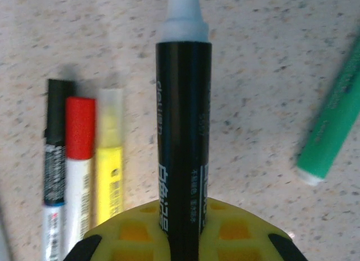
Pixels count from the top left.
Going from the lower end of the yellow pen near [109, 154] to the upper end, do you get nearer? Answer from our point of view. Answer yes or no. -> yes
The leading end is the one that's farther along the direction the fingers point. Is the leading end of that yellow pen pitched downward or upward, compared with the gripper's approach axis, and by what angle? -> 70 degrees upward
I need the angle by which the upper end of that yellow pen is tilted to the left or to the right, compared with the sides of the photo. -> 0 degrees
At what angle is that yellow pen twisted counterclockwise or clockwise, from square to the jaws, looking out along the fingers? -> 3 degrees clockwise
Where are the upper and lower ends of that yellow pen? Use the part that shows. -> [110, 88] and [109, 223]
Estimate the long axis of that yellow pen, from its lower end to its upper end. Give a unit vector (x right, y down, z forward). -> (0.04, -0.99, -0.12)
